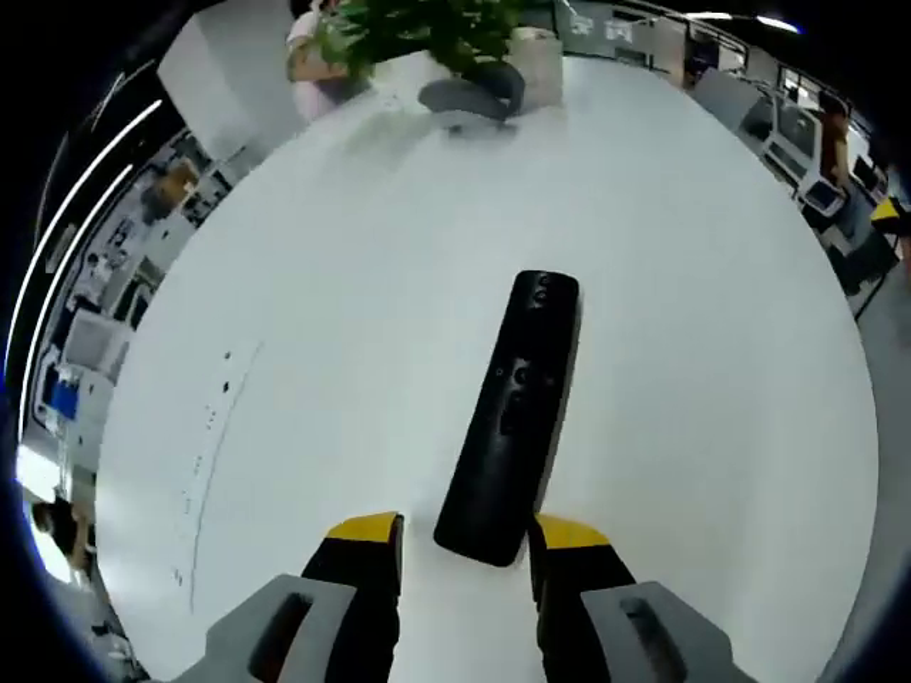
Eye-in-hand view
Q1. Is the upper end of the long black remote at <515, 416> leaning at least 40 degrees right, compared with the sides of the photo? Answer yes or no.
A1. No

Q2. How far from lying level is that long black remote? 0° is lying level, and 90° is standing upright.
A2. 1 degree

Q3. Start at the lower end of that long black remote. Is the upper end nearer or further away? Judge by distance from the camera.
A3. Further away

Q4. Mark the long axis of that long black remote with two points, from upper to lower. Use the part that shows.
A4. <551, 271> and <469, 558>

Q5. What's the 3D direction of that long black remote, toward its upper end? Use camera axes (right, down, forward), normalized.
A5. x=0.32, y=-0.86, z=0.39

